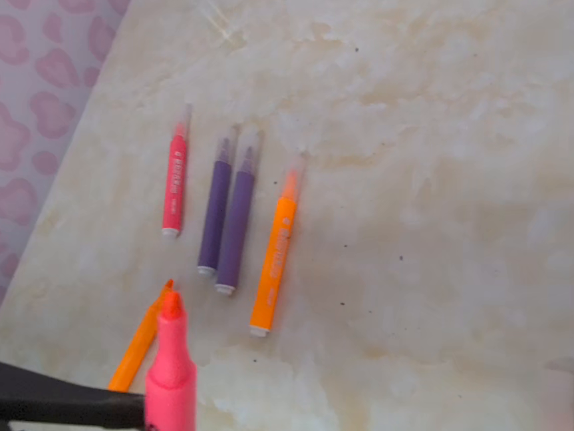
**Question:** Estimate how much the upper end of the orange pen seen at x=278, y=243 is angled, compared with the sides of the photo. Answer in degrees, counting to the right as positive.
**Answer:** 13

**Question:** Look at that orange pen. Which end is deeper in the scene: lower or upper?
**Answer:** upper

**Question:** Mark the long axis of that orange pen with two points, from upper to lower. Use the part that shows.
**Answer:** x=299, y=153 and x=257, y=336

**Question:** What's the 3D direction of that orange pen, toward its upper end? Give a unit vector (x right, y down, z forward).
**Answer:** x=0.22, y=-0.92, z=0.34

